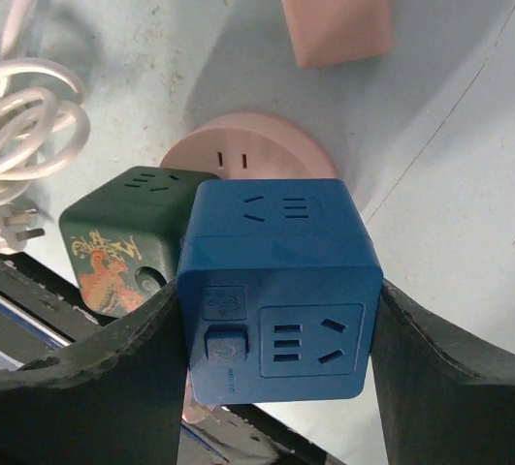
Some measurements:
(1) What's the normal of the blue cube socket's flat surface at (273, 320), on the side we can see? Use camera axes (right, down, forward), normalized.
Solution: x=0.00, y=0.50, z=-0.87
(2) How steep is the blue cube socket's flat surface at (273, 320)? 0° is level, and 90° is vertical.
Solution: 19 degrees
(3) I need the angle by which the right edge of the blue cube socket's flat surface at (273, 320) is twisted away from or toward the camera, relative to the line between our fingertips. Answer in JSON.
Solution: {"direction": "away", "degrees": 3}
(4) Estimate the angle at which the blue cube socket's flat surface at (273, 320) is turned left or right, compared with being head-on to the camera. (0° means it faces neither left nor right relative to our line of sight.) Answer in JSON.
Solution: {"direction": "right", "degrees": 3}
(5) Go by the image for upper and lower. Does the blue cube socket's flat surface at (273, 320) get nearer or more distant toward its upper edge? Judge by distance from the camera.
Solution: Nearer
